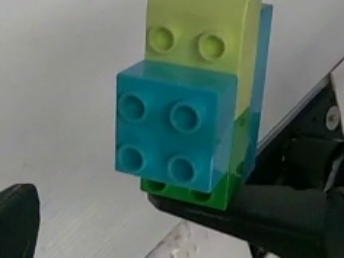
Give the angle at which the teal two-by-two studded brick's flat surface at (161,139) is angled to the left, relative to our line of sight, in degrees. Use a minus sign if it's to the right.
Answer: 20
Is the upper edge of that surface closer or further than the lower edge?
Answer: closer
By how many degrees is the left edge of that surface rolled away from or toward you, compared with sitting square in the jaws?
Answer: 15 degrees away from me
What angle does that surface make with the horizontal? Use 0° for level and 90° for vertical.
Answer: 62 degrees
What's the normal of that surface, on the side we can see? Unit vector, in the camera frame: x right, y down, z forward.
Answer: x=-0.31, y=0.25, z=-0.92
